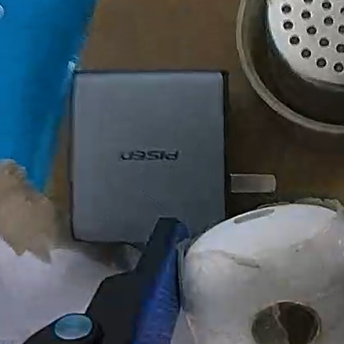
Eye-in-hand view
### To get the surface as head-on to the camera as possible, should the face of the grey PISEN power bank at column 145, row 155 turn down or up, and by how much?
Turn it 2° down

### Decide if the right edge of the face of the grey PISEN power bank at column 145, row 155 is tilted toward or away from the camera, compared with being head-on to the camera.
Toward

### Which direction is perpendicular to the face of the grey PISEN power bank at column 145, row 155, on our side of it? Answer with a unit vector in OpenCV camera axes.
(-0.10, -0.01, -1.00)

